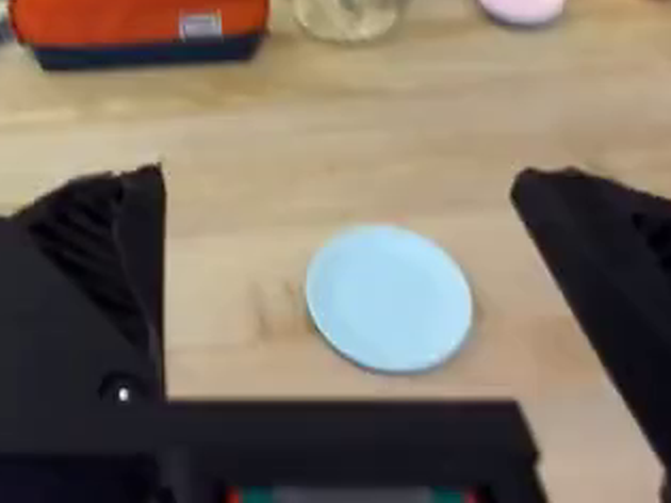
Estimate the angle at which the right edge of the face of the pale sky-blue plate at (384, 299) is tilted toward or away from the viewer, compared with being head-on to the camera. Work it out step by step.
Normal (right, down, forward): x=0.07, y=-0.53, z=-0.84
Result: away by 8 deg
